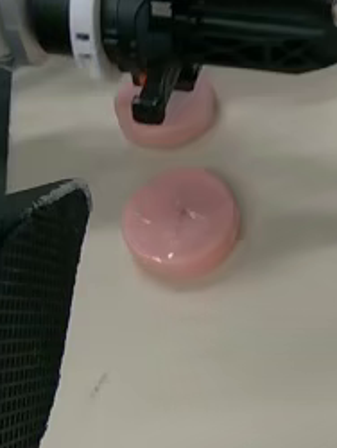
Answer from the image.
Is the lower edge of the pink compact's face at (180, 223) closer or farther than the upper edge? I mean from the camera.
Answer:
closer
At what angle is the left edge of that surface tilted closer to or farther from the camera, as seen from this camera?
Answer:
farther from the camera by 14°
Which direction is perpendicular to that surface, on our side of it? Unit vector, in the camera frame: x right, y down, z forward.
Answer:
[-0.22, -0.49, -0.84]
